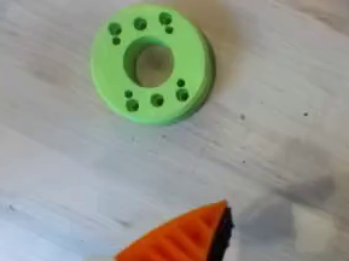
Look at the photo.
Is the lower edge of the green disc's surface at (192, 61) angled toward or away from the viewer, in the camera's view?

Toward the viewer

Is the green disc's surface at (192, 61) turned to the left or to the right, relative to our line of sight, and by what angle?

To the left by 14°

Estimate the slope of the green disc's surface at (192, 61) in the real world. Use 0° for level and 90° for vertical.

0°

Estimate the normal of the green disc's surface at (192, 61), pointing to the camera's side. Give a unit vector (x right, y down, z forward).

[-0.27, -0.14, -0.95]

